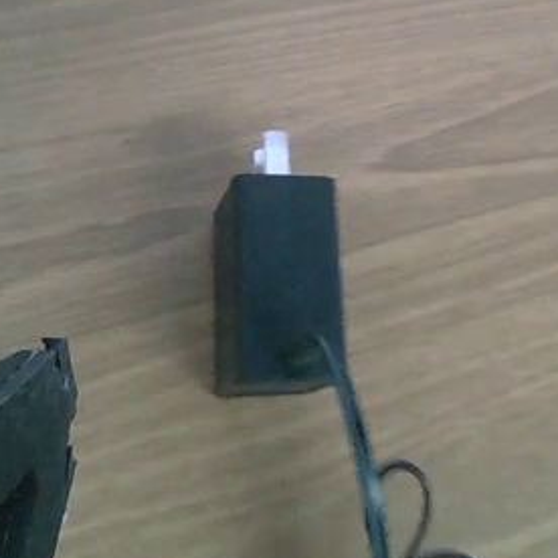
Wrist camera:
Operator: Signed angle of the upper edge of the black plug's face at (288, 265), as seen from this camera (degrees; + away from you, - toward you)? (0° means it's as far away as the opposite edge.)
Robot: 14
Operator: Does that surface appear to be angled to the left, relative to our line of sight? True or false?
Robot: false
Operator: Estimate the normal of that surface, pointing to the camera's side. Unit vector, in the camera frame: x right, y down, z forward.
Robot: (0.20, -0.22, -0.95)
